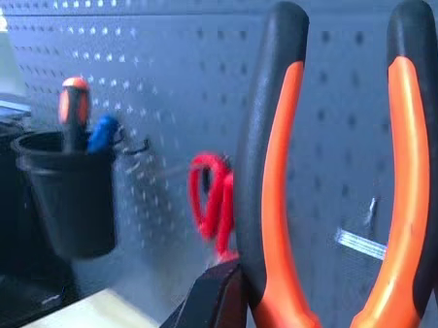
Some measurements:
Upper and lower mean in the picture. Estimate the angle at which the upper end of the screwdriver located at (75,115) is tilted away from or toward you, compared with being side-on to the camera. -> 7° away from me.
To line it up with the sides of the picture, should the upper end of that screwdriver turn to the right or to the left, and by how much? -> Turn it 3° to the left.
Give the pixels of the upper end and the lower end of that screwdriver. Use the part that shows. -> (77,76) and (73,153)
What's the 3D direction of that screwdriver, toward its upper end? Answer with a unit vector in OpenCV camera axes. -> [0.09, -0.99, 0.06]
